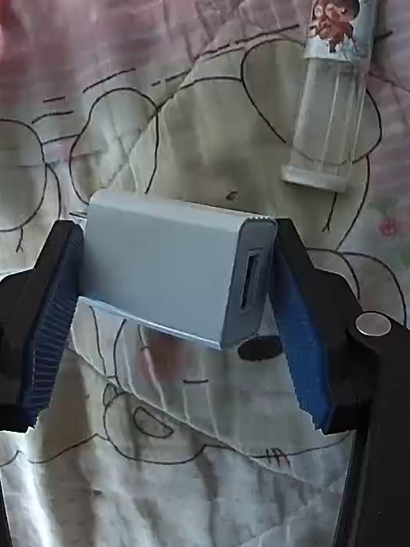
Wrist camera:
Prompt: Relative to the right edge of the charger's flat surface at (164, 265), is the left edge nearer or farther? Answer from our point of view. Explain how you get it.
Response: Normal (right, down, forward): [-0.46, 0.10, -0.88]
Result: Farther

